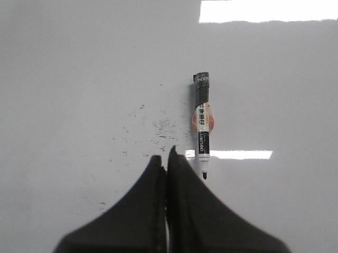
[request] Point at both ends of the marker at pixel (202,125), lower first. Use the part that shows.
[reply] (203,178) and (202,72)
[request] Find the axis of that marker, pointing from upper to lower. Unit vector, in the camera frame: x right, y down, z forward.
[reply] x=-0.01, y=0.98, z=-0.18
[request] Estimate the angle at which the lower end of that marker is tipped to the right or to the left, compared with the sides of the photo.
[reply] Right by 1°
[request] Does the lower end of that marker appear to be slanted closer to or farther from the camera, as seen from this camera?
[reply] Closer
